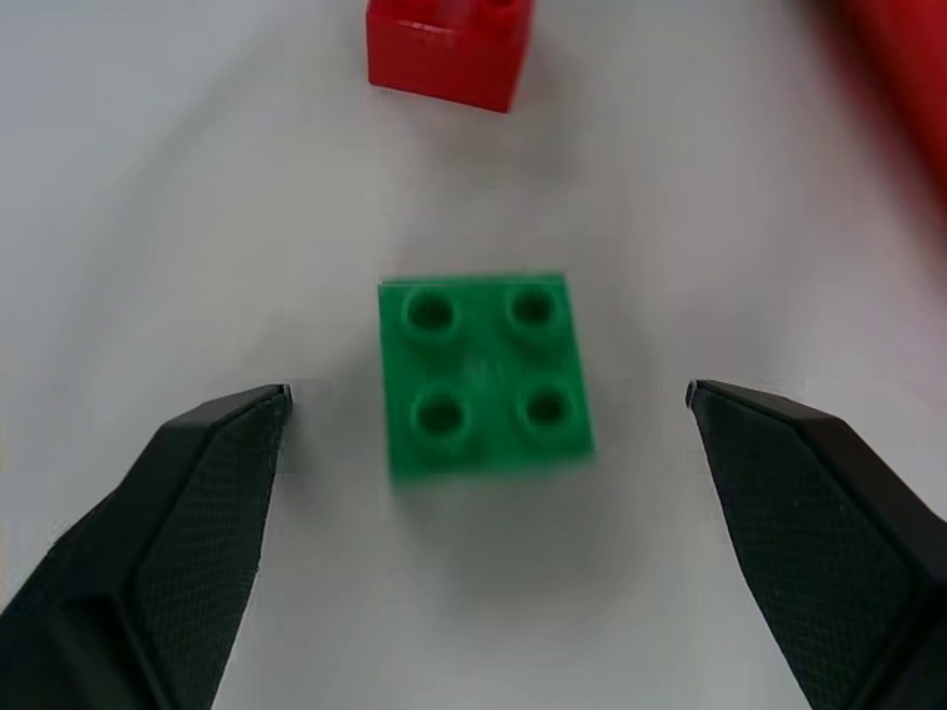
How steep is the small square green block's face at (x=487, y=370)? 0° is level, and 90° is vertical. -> 5°.
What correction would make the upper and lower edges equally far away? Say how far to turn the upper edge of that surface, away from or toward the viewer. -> Turn it 15° toward the viewer.
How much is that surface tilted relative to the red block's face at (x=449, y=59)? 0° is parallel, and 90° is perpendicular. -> 88°.
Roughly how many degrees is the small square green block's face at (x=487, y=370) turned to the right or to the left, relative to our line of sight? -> 3° to the right.
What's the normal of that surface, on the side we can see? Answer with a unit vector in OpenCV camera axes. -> [0.03, -0.28, -0.96]
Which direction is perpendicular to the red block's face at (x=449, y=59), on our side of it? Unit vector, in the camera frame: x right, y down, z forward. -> [-0.12, 0.94, -0.32]
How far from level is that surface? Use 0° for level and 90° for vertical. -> 88°.
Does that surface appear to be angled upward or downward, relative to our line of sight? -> Downward.
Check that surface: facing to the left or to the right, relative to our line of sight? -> To the left.
